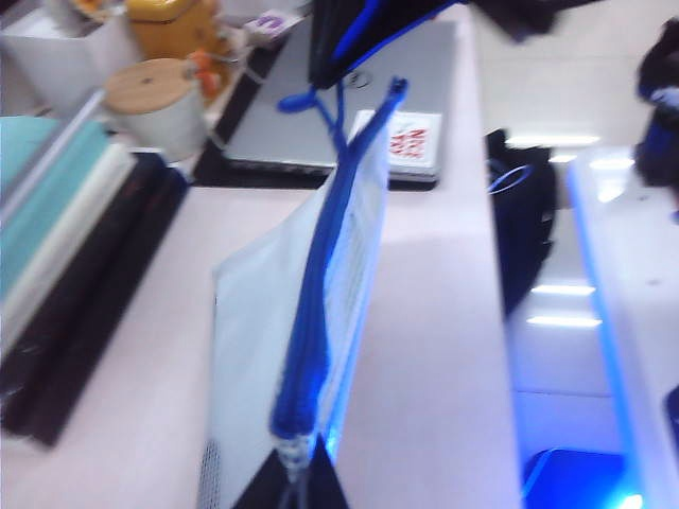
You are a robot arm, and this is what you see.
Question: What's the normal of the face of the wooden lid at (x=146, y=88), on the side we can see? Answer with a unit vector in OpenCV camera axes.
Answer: [-0.05, -0.61, -0.79]

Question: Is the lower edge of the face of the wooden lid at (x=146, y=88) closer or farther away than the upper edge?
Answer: closer

